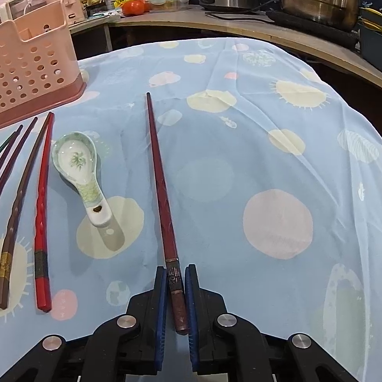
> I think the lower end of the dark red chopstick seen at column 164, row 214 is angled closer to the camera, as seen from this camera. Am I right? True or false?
True.
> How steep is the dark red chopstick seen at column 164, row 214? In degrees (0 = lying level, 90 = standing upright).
2 degrees.
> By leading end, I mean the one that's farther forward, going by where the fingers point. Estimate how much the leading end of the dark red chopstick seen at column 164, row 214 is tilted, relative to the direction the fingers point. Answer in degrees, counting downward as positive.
-38
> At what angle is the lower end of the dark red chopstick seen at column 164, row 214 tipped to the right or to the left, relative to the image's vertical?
Right by 8 degrees.
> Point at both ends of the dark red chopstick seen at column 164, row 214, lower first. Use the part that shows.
column 183, row 335 and column 147, row 92
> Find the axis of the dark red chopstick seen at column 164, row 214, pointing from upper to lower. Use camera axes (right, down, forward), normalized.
[0.18, 0.72, -0.66]
